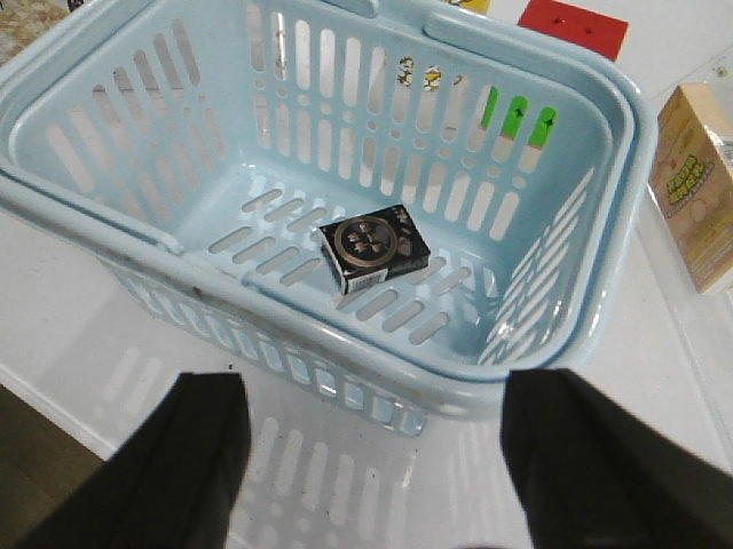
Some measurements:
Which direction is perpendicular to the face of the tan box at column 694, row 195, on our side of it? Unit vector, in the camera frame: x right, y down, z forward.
[-0.99, 0.03, -0.11]
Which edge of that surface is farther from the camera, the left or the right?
left
